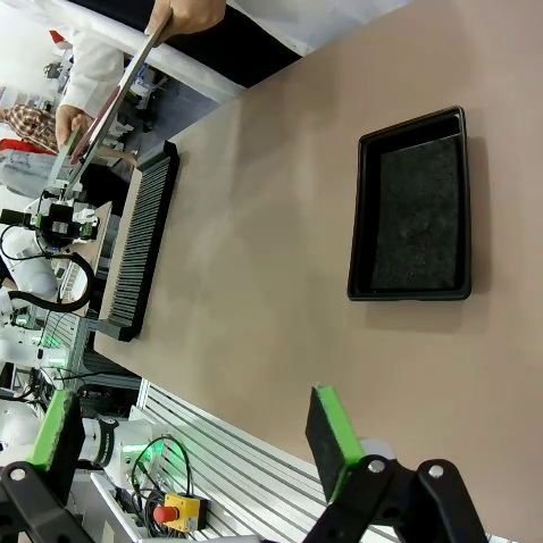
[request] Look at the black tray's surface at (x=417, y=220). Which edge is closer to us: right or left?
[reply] right
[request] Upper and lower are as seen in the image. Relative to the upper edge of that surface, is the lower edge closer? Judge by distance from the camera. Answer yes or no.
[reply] yes
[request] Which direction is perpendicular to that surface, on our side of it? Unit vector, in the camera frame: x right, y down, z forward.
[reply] x=-0.73, y=-0.26, z=-0.64
